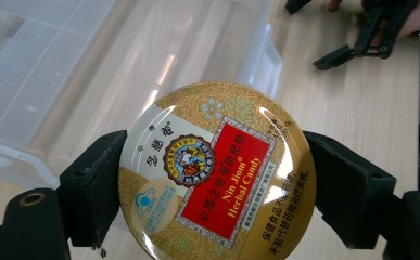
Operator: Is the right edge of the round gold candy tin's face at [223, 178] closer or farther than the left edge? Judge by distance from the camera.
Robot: farther
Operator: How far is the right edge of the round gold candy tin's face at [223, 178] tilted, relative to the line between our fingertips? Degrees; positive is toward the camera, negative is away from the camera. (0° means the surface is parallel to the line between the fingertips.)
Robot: -1
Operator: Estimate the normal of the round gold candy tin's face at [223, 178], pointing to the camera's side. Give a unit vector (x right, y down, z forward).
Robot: (0.09, -0.14, -0.99)
